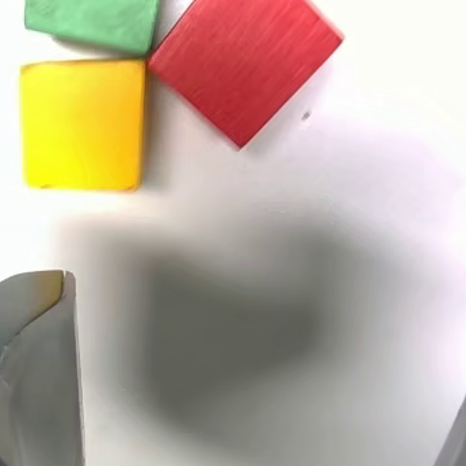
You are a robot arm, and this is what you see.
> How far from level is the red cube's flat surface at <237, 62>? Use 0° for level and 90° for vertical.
2 deg
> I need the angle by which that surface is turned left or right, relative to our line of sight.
3 deg right
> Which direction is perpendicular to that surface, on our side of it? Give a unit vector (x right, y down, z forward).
x=0.05, y=0.31, z=-0.95
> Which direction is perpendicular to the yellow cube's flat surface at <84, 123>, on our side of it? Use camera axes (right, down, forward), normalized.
x=0.11, y=0.31, z=-0.94
